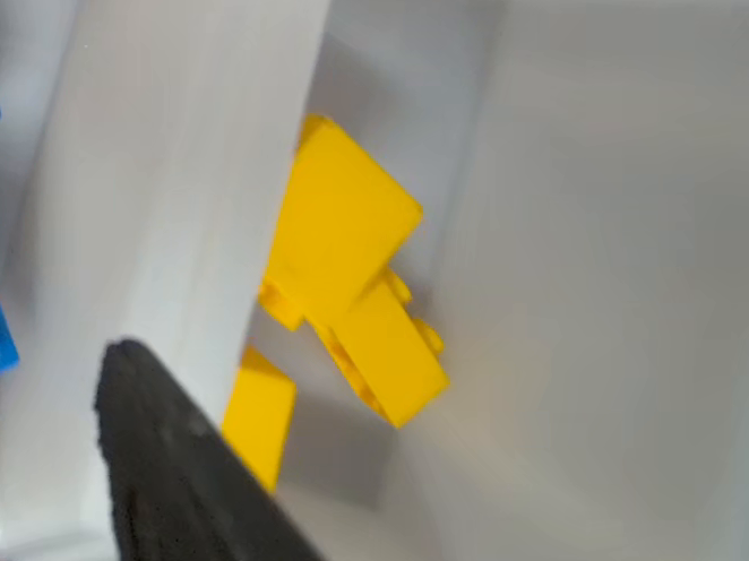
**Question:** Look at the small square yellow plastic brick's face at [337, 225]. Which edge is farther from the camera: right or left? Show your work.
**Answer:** Normal (right, down, forward): x=0.55, y=0.29, z=-0.79
Result: The right edge.

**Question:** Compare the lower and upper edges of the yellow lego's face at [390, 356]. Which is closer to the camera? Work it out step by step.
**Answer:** Normal (right, down, forward): x=0.55, y=0.29, z=-0.78
Result: The upper edge.

